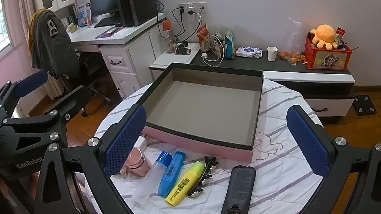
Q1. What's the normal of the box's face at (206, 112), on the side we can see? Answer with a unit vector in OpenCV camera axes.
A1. x=-0.17, y=-0.69, z=-0.70

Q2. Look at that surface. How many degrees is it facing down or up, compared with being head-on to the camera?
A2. 42° up

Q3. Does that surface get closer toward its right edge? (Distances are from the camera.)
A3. yes

